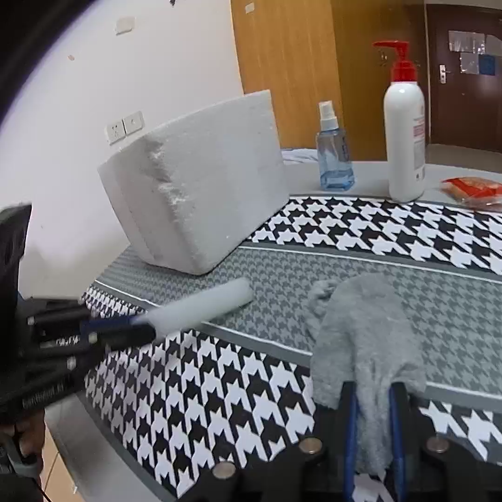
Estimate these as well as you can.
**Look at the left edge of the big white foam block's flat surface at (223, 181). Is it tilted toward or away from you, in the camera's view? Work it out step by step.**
Normal (right, down, forward): [0.72, 0.11, -0.69]
Result: Toward

